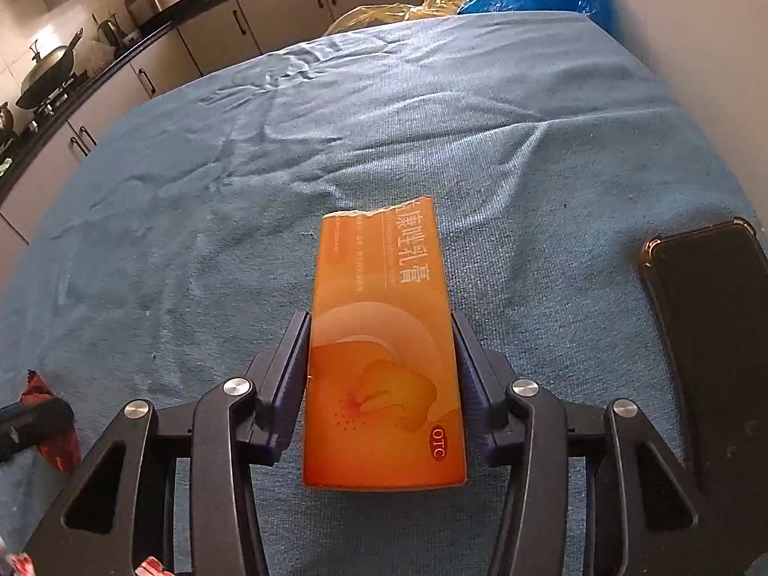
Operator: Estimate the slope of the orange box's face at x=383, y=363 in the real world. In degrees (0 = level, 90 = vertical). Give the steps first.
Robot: Normal (right, down, forward): (-0.14, -0.52, -0.84)
Up: (-0.22, -0.49, -0.85)
Result: 5°
